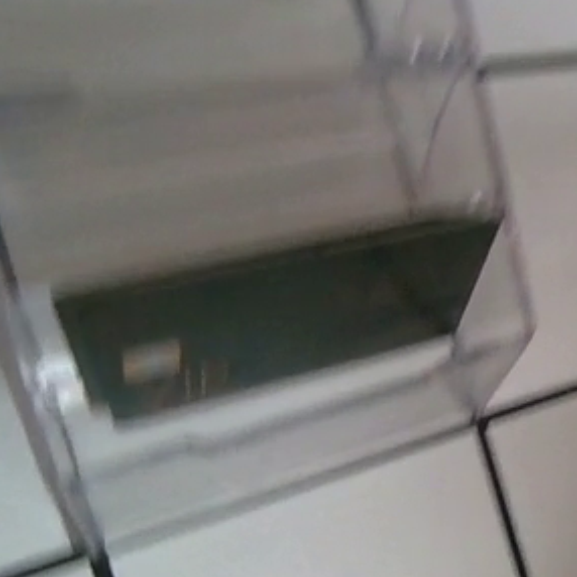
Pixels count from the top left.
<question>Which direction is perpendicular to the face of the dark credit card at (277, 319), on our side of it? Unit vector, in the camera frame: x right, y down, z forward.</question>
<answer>(0.28, 0.82, -0.50)</answer>
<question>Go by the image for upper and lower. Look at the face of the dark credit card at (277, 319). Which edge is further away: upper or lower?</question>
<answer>Lower</answer>
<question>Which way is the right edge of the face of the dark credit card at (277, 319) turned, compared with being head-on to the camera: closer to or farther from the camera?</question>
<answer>Farther</answer>
